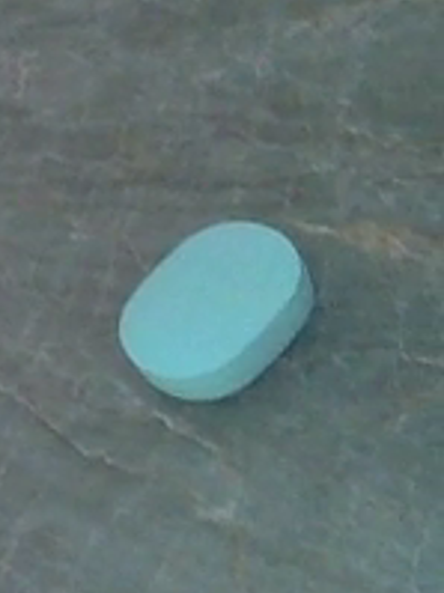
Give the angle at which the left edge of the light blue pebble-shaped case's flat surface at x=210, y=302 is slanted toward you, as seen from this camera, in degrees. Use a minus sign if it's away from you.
-17
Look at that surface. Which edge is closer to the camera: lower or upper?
the lower edge
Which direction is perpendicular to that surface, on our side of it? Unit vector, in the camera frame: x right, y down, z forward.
[-0.25, -0.43, -0.87]
